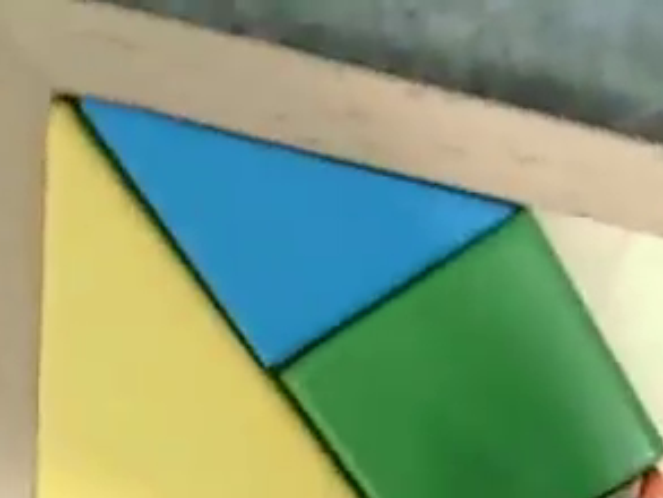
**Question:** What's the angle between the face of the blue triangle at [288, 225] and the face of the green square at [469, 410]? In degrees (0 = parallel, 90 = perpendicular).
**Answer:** 1 deg

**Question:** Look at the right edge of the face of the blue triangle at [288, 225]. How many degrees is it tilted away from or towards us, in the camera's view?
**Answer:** 8 deg towards

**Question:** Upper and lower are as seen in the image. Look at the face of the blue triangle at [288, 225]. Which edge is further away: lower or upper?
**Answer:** lower

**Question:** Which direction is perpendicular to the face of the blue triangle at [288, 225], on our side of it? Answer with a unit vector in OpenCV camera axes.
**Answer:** [-0.11, 0.22, -0.97]

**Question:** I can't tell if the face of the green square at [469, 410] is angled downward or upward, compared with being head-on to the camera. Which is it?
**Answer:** down

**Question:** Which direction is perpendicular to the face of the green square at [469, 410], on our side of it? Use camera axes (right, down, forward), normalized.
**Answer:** [-0.09, 0.21, -0.97]

